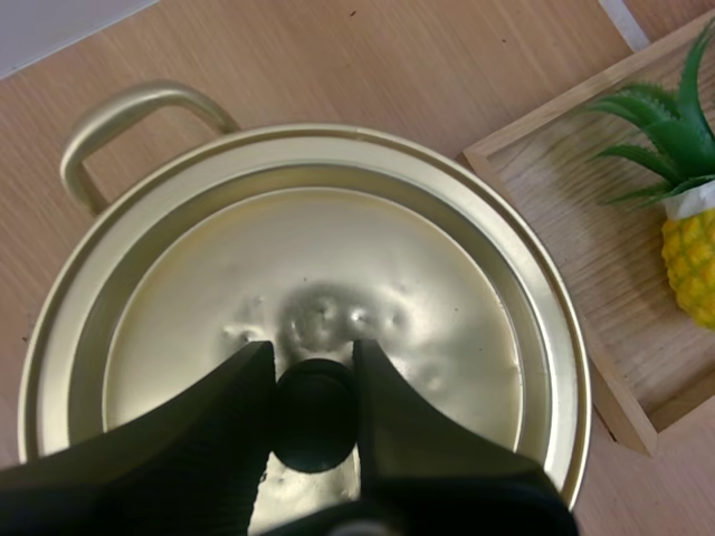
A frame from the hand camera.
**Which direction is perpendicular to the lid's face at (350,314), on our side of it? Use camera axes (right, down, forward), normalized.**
[0.03, -0.06, -1.00]

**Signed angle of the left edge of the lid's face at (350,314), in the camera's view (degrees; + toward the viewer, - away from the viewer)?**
1

